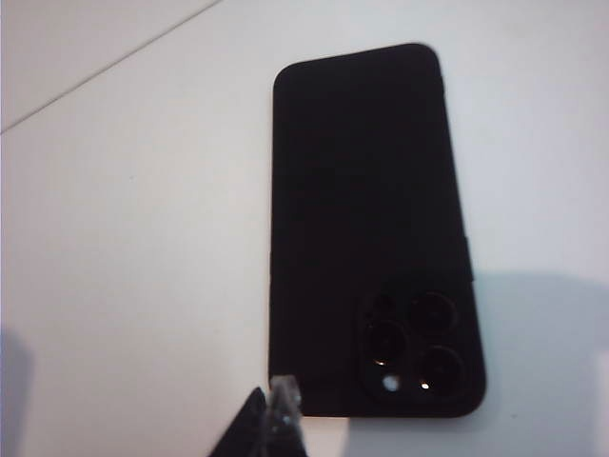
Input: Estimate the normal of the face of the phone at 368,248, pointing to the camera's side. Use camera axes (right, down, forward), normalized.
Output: (-0.29, -0.35, -0.89)
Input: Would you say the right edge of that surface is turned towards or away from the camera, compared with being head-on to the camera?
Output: towards the camera
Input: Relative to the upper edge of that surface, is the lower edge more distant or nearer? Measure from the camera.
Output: nearer
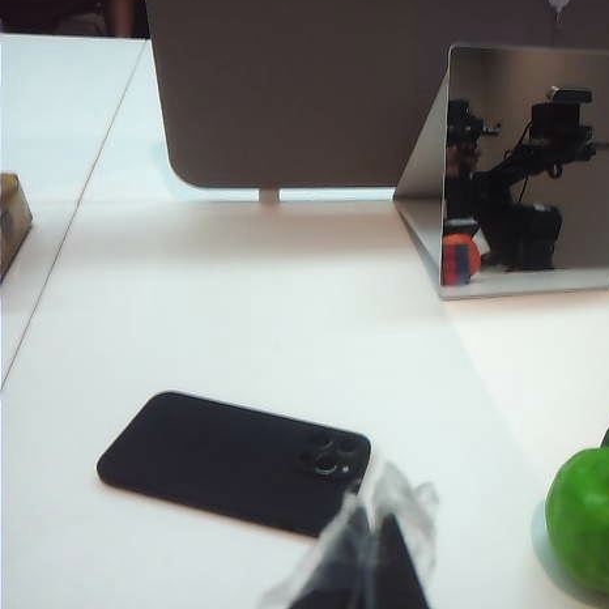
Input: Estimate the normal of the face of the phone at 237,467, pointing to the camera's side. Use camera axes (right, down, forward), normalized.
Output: (-0.02, -0.79, -0.62)
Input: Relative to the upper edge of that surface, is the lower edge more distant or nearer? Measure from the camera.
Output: nearer
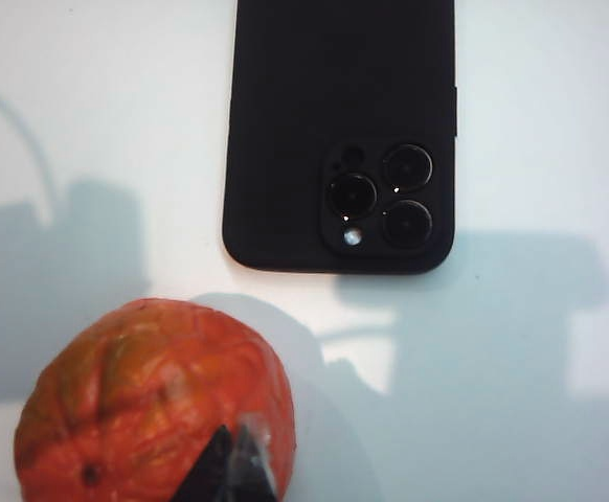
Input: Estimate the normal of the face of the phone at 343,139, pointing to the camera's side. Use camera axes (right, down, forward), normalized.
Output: (-0.20, -0.16, -0.97)
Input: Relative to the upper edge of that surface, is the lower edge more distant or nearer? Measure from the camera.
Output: nearer
